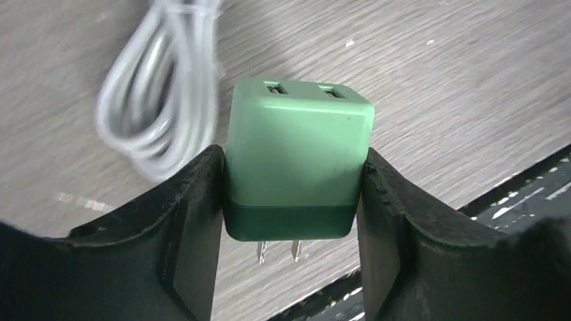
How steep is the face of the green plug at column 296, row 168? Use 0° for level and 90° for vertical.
9°
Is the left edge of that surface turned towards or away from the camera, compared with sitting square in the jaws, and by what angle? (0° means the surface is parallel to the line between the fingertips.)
11° towards the camera
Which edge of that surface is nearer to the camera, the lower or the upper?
The upper edge
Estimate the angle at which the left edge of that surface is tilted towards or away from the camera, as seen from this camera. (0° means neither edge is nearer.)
13° towards the camera
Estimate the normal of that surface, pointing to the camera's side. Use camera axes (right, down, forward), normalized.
[0.18, 0.43, -0.89]
